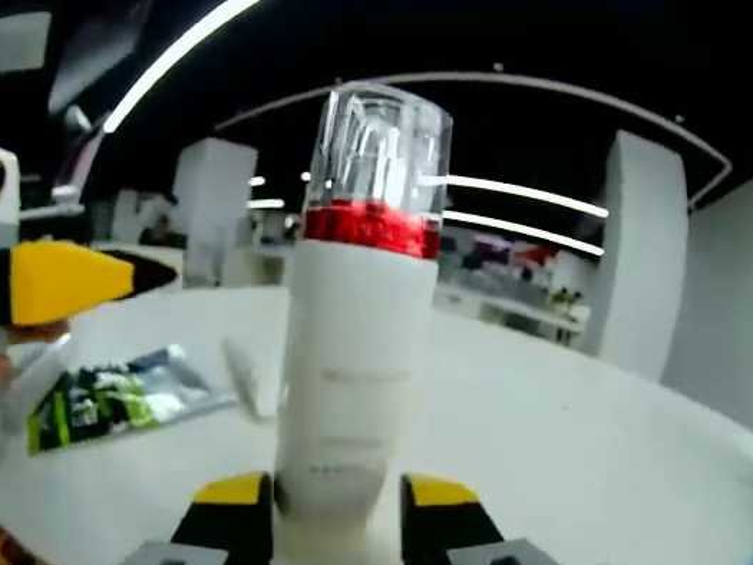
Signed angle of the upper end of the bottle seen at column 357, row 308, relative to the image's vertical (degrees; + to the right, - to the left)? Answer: 8
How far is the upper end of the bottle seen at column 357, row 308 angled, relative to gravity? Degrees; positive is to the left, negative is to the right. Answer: 1
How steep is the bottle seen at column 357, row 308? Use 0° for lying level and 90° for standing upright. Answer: 87 degrees
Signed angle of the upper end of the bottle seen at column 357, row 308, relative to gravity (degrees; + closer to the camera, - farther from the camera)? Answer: -3
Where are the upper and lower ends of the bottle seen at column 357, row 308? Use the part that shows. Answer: column 386, row 85 and column 322, row 531
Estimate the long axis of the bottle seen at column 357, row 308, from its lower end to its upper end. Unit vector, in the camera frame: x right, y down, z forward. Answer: [0.15, -0.99, -0.04]
